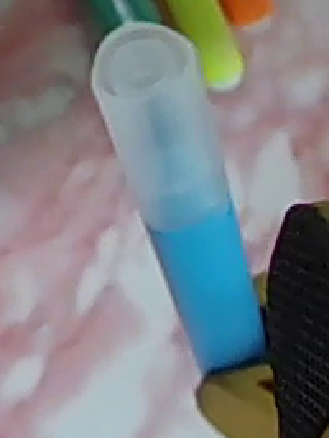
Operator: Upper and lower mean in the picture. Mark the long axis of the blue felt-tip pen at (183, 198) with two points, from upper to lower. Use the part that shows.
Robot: (128, 25) and (234, 367)
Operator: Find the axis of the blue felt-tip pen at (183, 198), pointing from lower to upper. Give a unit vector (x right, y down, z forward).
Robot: (-0.21, -0.62, -0.76)
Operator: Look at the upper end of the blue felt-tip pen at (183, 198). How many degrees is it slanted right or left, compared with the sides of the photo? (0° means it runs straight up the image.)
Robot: 17 degrees left
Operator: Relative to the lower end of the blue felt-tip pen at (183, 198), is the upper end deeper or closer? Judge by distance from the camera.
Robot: closer
